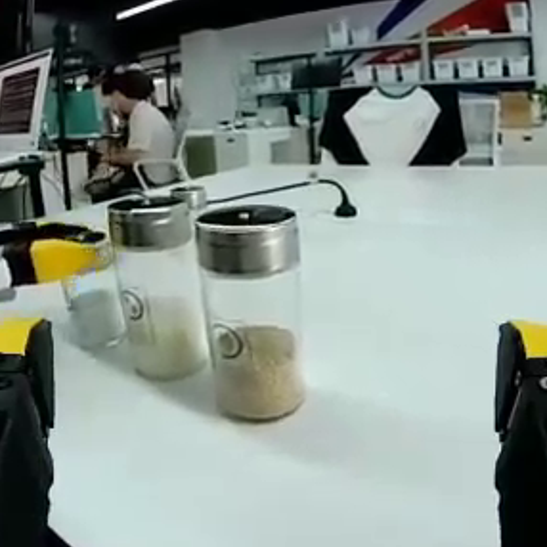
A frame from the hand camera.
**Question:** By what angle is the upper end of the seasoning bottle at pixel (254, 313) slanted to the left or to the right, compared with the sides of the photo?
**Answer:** 6 deg to the left

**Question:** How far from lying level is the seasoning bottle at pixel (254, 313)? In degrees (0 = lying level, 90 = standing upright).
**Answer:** 89 deg

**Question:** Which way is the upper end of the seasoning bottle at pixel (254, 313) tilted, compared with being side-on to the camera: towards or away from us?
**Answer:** Towards us

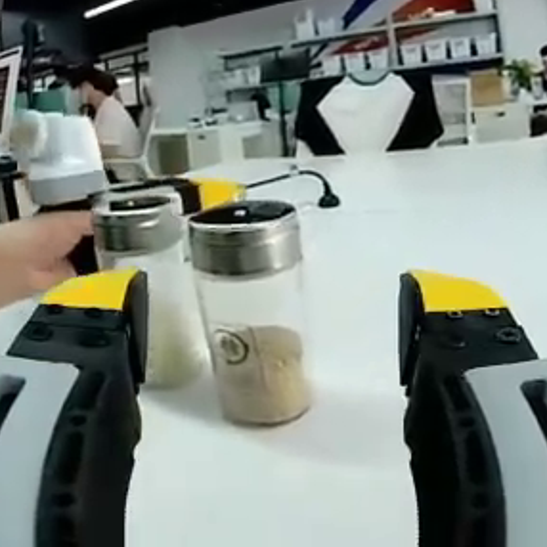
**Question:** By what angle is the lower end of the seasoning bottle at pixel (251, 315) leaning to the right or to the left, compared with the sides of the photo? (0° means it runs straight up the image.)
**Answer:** 7 deg to the right

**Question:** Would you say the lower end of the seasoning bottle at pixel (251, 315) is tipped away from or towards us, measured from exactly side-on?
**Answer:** Away from us

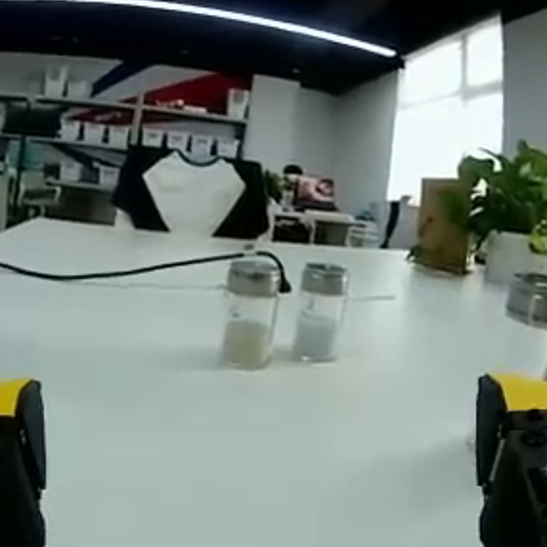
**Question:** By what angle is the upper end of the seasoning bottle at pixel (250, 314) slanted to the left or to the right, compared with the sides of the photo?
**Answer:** 4 deg to the right

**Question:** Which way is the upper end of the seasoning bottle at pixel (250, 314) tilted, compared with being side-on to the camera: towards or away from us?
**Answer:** Towards us

